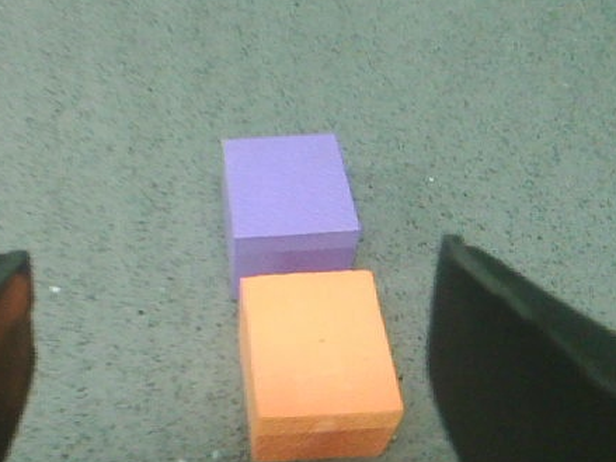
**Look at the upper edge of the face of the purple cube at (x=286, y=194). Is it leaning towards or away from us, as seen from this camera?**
away from us

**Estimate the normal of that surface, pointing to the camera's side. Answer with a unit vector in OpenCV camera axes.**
(0.09, -0.53, -0.84)

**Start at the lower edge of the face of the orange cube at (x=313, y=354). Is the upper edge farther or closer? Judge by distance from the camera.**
farther

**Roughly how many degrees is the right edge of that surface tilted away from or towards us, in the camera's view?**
away from us by 6 degrees

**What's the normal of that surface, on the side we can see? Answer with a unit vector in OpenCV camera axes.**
(0.08, -0.55, -0.83)

